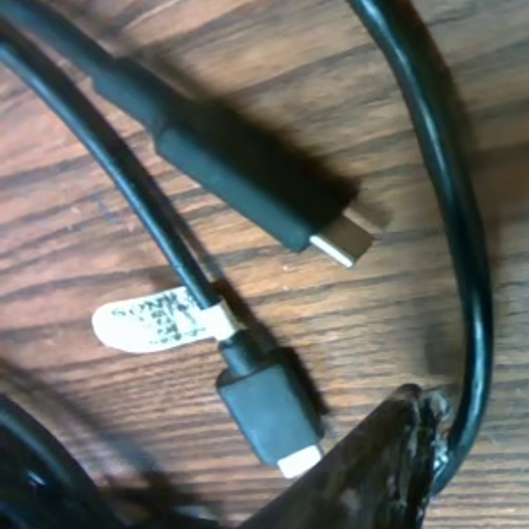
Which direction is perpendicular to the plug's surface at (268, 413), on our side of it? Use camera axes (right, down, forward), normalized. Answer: [-0.26, 0.46, -0.85]
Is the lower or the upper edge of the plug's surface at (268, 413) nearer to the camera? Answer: the upper edge
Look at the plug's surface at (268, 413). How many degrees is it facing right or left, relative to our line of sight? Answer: left by 17°
